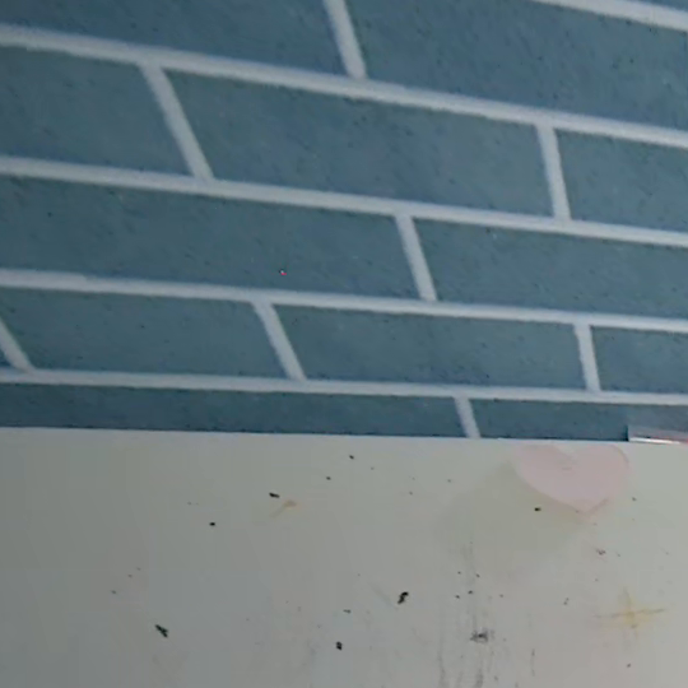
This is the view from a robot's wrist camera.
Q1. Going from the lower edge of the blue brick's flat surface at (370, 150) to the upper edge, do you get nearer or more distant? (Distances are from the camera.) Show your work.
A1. Normal (right, down, forward): x=-0.09, y=0.61, z=-0.79
Result: Nearer.

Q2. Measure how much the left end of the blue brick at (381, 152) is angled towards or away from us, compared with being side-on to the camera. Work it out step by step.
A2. Ends: left (186, 125); right (545, 174)
Axis, right to left (right, down, forward): x=-0.98, y=0.10, z=0.19
Result: Away from us by 8 degrees.

